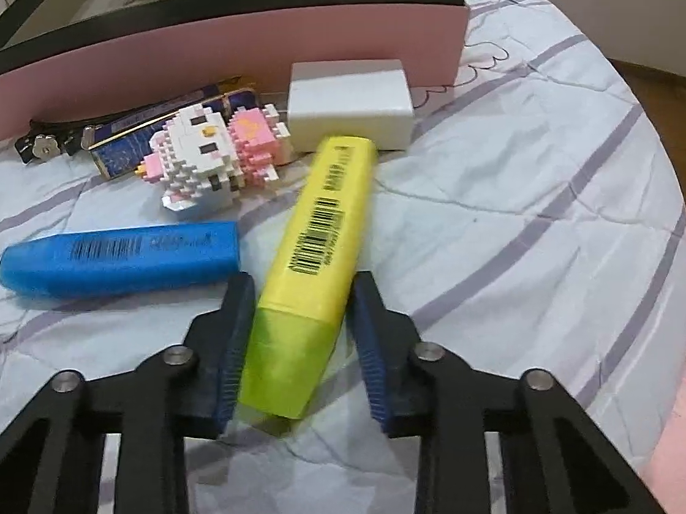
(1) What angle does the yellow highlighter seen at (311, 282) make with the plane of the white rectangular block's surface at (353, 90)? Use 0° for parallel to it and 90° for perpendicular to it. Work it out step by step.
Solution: Ends: lower (264, 427); upper (354, 134)
Axis, upper to lower (right, down, forward): (-0.23, 0.87, -0.44)
Other normal: (0.00, -0.42, -0.91)
Result: 2°
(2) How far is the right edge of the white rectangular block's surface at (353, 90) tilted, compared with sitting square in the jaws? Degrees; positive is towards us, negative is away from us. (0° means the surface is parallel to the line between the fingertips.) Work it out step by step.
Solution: Normal (right, down, forward): (0.00, -0.42, -0.91)
Line between the fingertips: (0.99, -0.01, 0.12)
Result: 6
